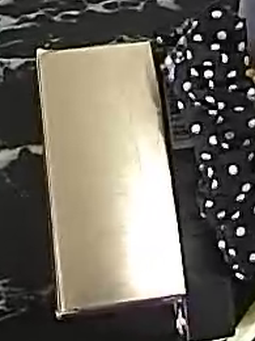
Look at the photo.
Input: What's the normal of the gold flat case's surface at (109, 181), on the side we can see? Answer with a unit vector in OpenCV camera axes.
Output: x=0.09, y=-0.20, z=-0.98
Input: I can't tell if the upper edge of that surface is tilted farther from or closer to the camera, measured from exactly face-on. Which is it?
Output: Farther from the camera
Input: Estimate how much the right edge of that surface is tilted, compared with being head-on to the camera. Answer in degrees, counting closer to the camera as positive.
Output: -4
